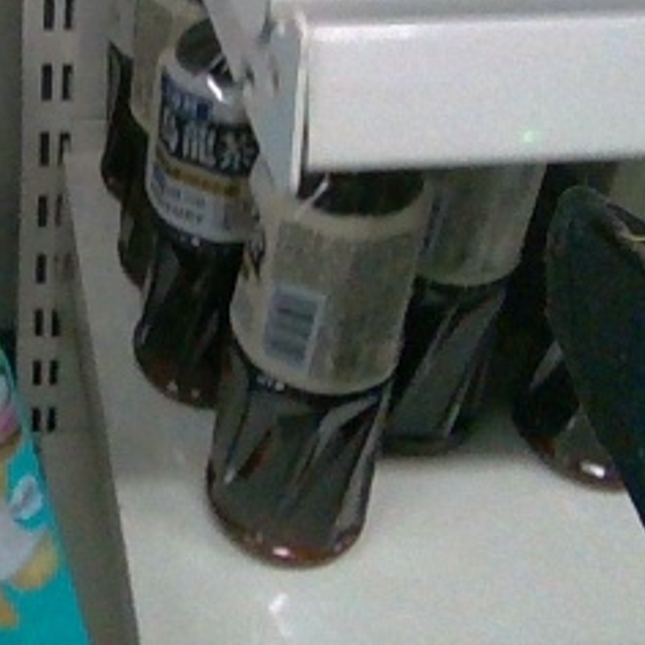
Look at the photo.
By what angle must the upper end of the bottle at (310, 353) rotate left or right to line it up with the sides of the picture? turn it 7 degrees left
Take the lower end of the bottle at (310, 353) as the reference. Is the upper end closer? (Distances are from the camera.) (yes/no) yes
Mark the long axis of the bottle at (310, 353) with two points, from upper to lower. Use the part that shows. (335, 158) and (283, 564)
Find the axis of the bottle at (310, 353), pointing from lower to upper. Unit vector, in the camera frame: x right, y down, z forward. [0.12, -0.72, -0.68]
